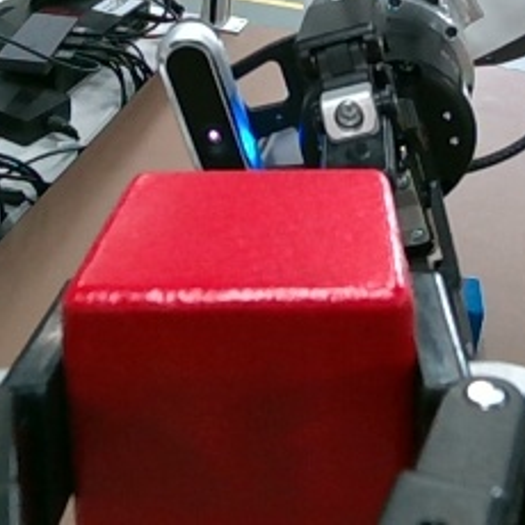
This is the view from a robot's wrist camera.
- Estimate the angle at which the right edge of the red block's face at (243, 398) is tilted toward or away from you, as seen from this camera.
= Toward me by 4 degrees
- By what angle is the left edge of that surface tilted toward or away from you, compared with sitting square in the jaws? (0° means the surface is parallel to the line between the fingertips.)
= 0 degrees
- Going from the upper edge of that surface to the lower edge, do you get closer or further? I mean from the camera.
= Further
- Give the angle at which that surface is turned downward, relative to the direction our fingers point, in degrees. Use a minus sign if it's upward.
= 1
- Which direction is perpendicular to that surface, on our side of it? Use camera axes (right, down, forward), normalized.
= (-0.05, 0.40, -0.92)
